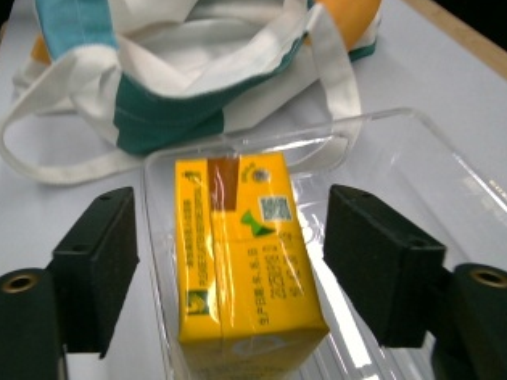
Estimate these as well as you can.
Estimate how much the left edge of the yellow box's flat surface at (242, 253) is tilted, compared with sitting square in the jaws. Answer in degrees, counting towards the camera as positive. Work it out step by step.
Normal (right, down, forward): x=0.06, y=-0.60, z=-0.80
Line between the fingertips: x=0.99, y=0.00, z=0.15
Result: -3

